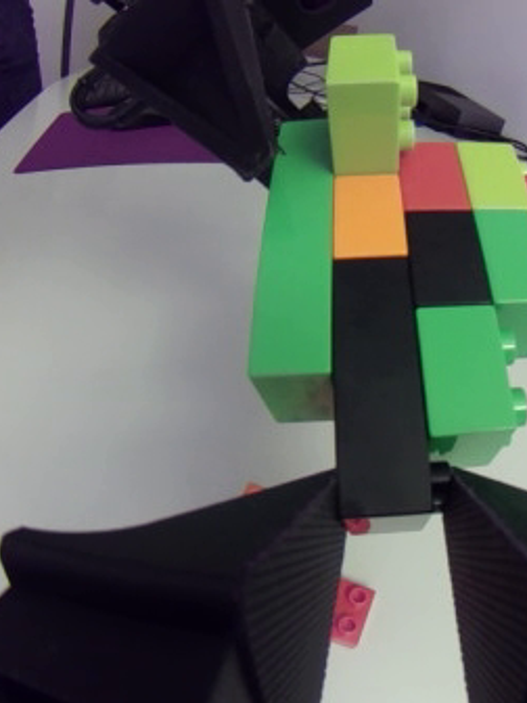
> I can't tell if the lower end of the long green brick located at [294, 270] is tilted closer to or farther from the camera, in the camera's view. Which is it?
closer
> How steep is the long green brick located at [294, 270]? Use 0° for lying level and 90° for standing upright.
22 degrees
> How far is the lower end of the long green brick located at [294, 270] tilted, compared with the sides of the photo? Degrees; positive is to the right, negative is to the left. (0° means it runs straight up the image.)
-4
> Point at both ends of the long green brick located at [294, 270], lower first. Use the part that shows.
[289, 421] and [308, 119]
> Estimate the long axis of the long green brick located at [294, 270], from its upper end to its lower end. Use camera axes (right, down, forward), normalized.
(-0.05, 0.92, -0.40)
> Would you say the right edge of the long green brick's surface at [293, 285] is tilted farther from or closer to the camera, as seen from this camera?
closer
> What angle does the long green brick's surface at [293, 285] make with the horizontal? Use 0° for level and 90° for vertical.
27 degrees
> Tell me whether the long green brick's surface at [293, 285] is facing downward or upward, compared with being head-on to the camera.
up
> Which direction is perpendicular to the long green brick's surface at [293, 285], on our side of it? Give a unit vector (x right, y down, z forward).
(-0.24, -0.41, -0.88)
